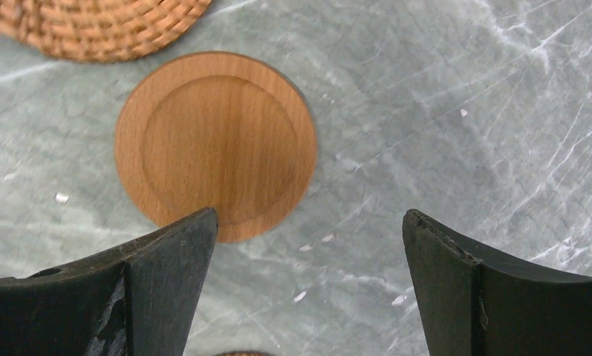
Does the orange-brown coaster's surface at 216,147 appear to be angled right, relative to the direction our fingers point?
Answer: yes
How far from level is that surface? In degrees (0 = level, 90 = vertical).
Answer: 1 degree
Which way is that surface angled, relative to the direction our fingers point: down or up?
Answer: up
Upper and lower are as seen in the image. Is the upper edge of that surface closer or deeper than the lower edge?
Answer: closer
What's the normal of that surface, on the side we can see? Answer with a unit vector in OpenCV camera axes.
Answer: (0.28, 0.25, -0.93)
